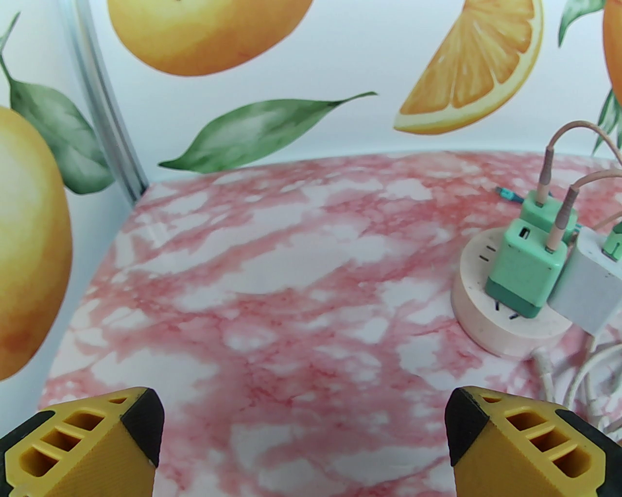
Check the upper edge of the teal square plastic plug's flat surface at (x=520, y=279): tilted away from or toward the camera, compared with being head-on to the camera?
toward the camera
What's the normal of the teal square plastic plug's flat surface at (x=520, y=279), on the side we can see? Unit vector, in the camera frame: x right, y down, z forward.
x=-0.70, y=0.51, z=-0.50
